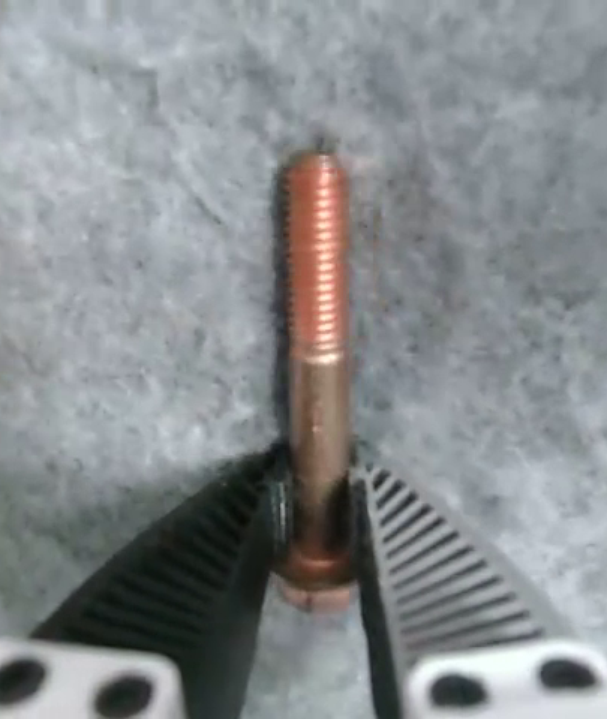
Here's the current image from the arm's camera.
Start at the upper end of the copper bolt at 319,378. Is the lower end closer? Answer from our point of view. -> Nope
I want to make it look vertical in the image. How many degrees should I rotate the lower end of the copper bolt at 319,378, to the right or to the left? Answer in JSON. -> {"turn": "left", "degrees": 1}
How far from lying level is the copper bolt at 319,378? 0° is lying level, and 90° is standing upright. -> 3°
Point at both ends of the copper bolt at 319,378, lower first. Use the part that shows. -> 322,608 and 316,153
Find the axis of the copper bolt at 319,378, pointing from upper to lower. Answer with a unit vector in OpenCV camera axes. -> (0.02, 0.93, 0.38)
